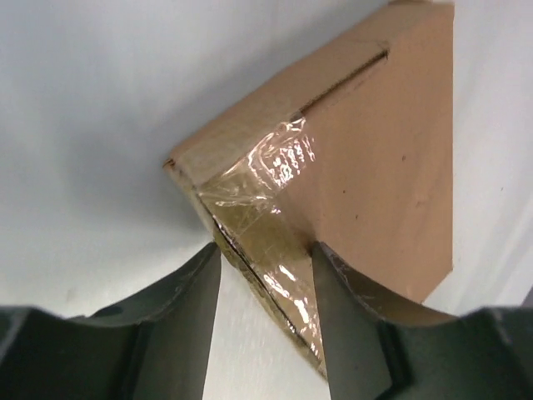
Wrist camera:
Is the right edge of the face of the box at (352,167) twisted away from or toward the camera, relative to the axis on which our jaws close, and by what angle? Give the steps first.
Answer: Normal (right, down, forward): [0.54, 0.36, -0.76]
Line between the fingertips: [1.00, -0.01, -0.01]
Result: 33 degrees away from the camera
